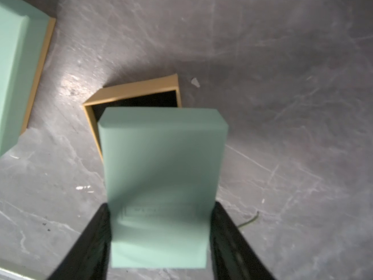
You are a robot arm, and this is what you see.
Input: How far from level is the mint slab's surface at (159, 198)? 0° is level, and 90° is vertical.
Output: 5°
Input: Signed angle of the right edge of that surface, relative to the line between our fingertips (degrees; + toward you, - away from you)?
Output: -1
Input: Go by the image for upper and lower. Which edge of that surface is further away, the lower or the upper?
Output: the lower edge
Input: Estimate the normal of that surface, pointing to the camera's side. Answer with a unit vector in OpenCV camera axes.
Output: (0.15, 0.48, -0.86)
